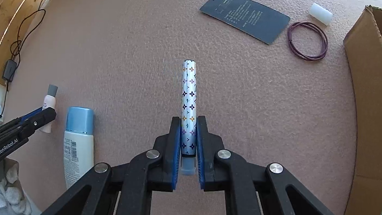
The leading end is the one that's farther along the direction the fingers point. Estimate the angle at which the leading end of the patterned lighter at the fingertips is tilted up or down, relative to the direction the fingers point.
Up by 45°.
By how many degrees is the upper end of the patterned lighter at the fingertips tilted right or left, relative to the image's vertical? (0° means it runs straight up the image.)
Right by 1°.
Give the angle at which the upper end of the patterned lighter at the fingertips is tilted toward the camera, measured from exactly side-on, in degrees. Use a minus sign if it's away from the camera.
-19
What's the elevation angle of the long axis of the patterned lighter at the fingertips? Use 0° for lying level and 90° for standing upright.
9°.
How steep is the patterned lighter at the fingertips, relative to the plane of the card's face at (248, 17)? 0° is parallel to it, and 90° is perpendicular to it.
9°.
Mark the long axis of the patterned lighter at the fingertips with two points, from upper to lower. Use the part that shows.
(190, 60) and (187, 174)
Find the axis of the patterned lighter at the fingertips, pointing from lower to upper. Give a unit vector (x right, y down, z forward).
x=0.01, y=-0.94, z=0.35
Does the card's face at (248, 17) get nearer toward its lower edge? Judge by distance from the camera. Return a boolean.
True
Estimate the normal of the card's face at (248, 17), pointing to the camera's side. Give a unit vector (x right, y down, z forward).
x=-0.23, y=-0.19, z=-0.95
